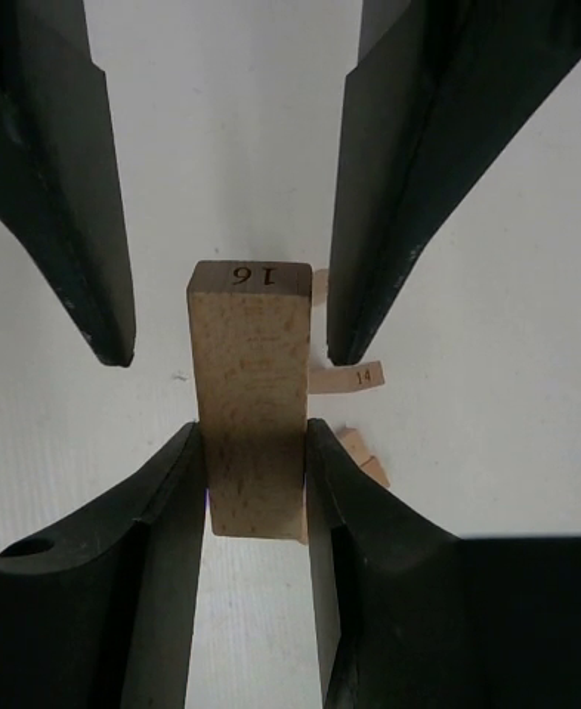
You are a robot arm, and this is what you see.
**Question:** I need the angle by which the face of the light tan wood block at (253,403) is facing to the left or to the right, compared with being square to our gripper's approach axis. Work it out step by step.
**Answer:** Normal (right, down, forward): (-0.03, 0.56, -0.83)
Fingers: (-0.02, -0.76, 0.65)
Result: left by 3 degrees

